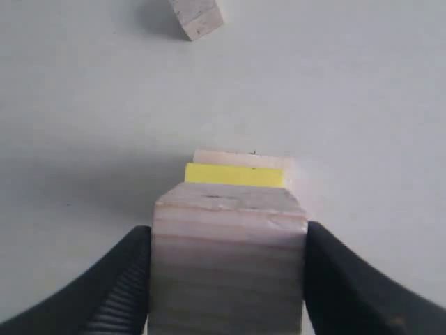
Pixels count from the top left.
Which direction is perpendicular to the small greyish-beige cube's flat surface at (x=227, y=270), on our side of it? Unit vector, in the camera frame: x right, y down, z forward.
[-0.07, 0.08, -0.99]

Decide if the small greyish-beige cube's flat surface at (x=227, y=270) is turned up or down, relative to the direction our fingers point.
up

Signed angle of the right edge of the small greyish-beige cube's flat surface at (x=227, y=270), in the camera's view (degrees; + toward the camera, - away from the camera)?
3

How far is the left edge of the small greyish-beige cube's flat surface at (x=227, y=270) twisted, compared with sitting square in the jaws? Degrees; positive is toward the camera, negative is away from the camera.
-5

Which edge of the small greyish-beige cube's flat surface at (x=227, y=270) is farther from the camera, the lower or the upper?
the lower edge

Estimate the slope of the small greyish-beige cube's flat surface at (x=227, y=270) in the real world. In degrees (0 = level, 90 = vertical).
8°

